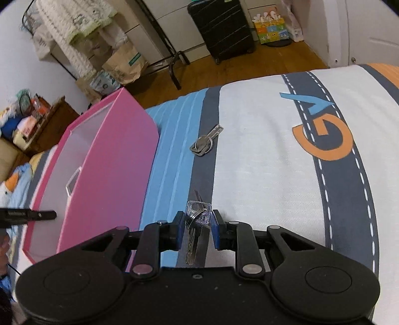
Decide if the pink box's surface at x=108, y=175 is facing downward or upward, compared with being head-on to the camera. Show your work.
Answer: Normal (right, down, forward): x=0.89, y=-0.22, z=-0.40
Result: Upward
